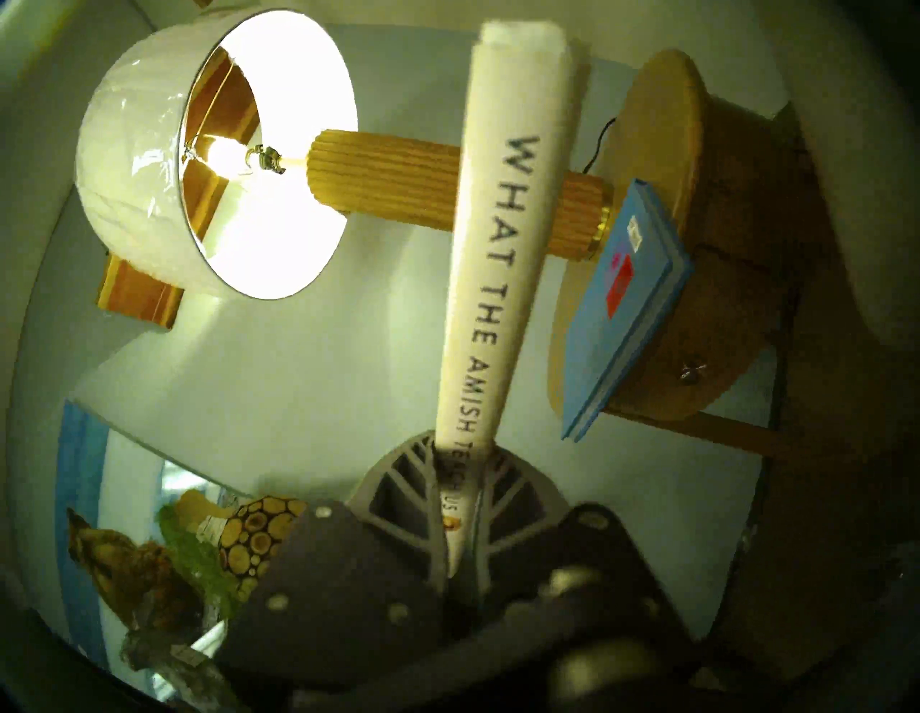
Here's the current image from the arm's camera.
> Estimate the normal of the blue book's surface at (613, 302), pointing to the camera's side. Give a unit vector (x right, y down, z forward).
[-0.97, -0.25, 0.06]
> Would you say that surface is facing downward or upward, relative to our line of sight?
Up.
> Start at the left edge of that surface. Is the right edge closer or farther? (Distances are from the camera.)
Closer.
